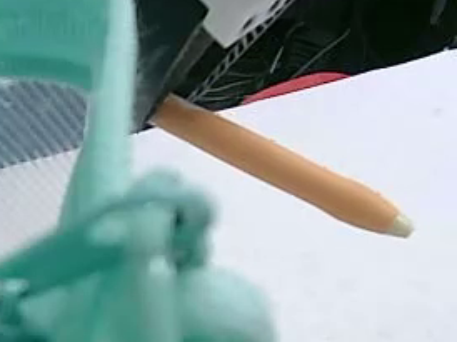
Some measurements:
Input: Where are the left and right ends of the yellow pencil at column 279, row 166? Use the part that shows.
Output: column 157, row 108 and column 411, row 231
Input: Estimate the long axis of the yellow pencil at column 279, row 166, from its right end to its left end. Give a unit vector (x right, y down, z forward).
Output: [-0.85, -0.47, 0.24]
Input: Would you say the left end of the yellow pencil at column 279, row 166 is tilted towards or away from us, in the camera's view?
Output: away
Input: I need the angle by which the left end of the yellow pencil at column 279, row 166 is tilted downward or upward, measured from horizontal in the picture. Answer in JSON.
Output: {"direction": "up", "degrees": 26}
